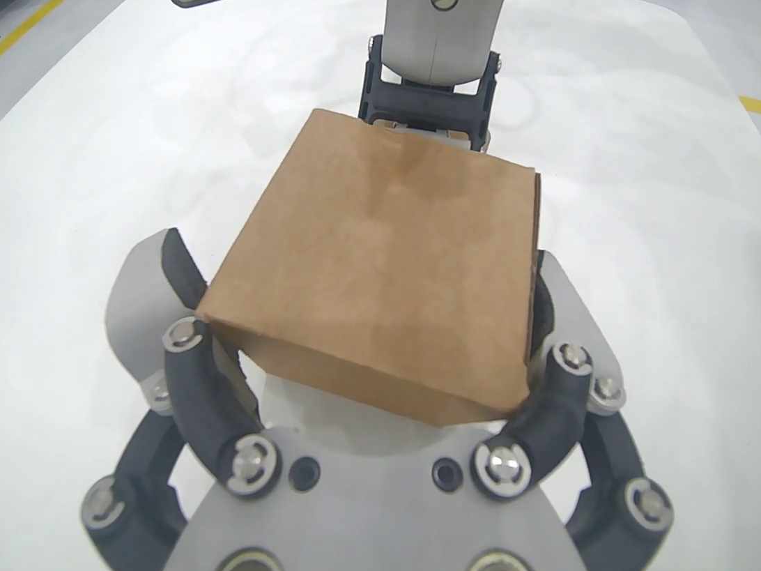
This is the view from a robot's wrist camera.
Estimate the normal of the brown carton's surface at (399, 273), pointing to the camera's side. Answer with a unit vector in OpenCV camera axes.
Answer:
[0.11, -0.34, -0.93]
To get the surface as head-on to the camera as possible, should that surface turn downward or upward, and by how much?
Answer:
Turn it downward by 22°.
